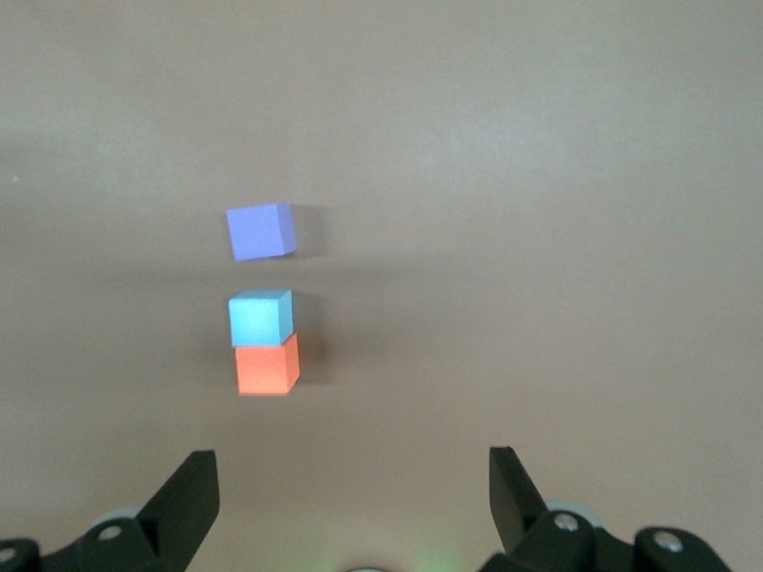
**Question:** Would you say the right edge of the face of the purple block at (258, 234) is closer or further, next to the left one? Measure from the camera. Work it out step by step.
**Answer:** Normal (right, down, forward): [-0.08, 0.21, -0.97]
Result: Closer.

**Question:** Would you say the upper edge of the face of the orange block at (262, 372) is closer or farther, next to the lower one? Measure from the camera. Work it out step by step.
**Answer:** Normal (right, down, forward): [-0.08, 0.19, -0.98]
Result: Closer.

